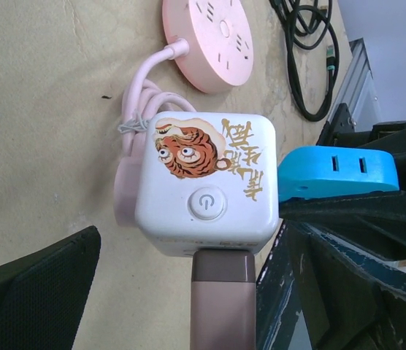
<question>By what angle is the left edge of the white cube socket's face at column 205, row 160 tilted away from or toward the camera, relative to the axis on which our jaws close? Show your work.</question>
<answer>Normal (right, down, forward): (-0.04, -0.37, -0.93)
Line between the fingertips: (1.00, 0.01, -0.03)
Result: 1° away</answer>
